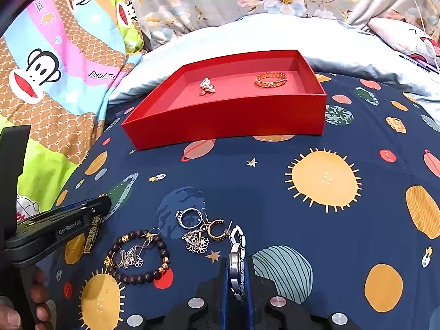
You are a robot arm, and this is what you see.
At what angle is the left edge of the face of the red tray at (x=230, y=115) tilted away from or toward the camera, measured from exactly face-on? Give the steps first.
Normal (right, down, forward): [-0.18, 0.73, -0.66]
Result: 10 deg away.

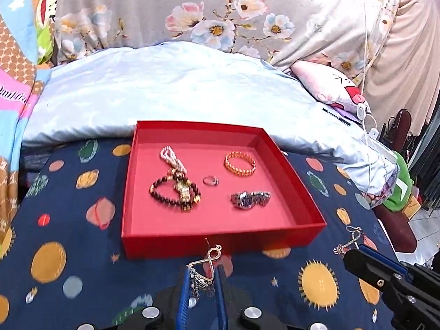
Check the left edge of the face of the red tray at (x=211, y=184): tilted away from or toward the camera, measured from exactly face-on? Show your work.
Normal (right, down, forward): [0.21, -0.78, -0.59]
Result: Toward.

